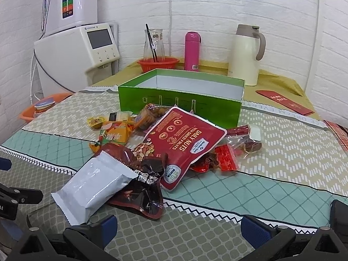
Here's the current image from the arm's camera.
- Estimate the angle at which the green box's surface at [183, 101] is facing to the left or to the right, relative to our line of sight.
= 20 degrees to the left
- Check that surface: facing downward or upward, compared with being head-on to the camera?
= downward
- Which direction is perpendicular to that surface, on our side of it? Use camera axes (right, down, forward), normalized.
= x=-0.36, y=0.47, z=-0.81
